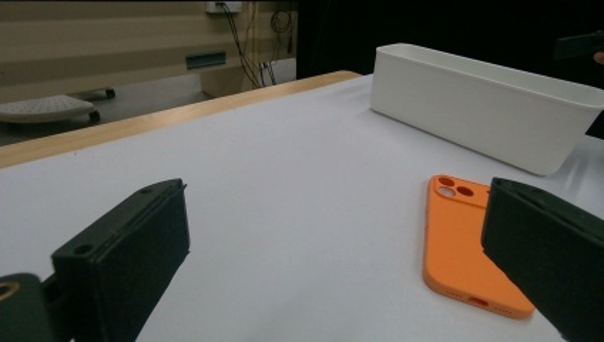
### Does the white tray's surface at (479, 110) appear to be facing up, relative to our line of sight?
No

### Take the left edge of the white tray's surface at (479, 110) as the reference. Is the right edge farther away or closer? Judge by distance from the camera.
Closer

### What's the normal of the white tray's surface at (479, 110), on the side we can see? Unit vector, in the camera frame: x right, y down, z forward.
(-0.69, 0.41, -0.59)

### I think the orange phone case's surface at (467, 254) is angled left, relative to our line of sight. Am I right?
No

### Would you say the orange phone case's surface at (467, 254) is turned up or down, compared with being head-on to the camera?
Up

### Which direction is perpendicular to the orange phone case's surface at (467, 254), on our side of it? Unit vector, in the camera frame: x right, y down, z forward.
(0.07, -0.82, -0.56)

